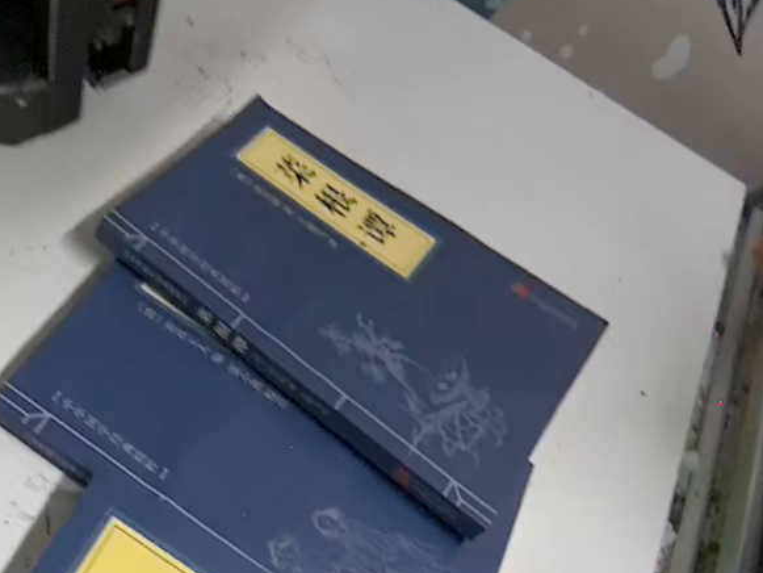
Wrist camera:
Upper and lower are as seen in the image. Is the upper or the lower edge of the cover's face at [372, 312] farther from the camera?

the upper edge

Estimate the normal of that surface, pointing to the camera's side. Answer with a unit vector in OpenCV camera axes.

x=0.45, y=-0.67, z=-0.59

